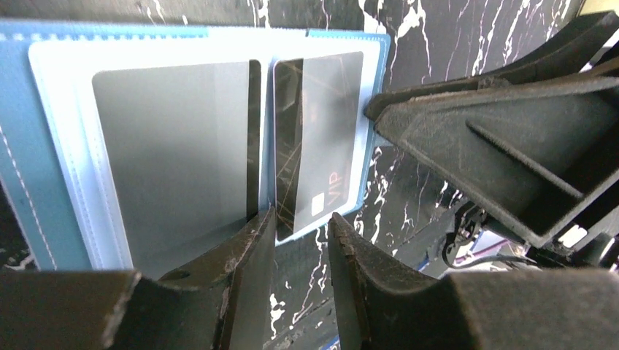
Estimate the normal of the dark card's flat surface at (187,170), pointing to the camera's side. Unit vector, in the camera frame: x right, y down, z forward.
(0.67, 0.41, -0.62)
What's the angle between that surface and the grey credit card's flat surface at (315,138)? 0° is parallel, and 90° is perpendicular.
3°
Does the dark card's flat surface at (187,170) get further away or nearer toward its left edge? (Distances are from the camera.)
nearer
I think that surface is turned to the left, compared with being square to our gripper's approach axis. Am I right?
no
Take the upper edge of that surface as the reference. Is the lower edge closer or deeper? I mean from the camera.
deeper
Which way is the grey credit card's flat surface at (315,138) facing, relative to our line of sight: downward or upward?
downward
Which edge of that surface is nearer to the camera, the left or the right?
the left edge
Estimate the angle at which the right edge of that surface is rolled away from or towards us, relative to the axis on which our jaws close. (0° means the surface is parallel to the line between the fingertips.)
44° away from us
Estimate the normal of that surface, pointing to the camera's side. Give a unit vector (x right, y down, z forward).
(0.70, 0.38, -0.61)
